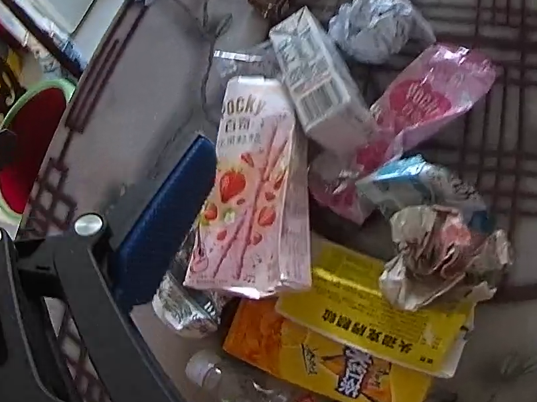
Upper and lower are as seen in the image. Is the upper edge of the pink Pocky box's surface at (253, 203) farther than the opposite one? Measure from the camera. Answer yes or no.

yes

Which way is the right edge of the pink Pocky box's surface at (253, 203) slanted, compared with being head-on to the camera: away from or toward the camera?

toward the camera

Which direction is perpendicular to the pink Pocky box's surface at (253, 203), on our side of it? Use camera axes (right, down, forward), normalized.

[-0.19, -0.28, -0.94]

